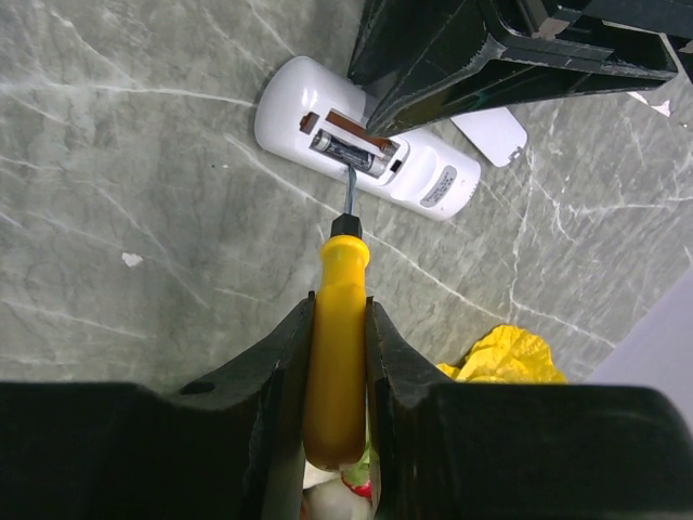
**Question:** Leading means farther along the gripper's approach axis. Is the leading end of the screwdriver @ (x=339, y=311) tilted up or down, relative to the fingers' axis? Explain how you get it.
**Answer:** Ends: upper (x=350, y=166); lower (x=328, y=469)
Axis, lower to upper (right, down, forward): (0.04, -0.67, 0.74)
Fingers: (0.02, -0.77, 0.64)
Result: down

